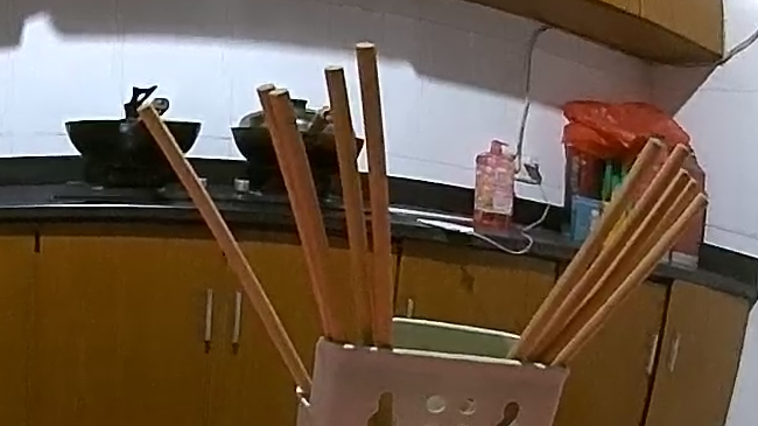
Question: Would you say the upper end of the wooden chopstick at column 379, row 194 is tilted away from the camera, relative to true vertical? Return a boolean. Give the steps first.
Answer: Ends: upper column 365, row 43; lower column 384, row 347
Axis, lower to upper (right, down, forward): [-0.03, -0.91, -0.41]
Up: [0.12, -0.99, -0.03]
Result: false

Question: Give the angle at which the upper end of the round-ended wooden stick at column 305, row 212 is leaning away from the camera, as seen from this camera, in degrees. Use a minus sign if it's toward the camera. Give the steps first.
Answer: Ends: upper column 273, row 84; lower column 332, row 343
Axis, lower to upper (right, down, forward): [-0.11, -0.86, -0.51]
Result: -31

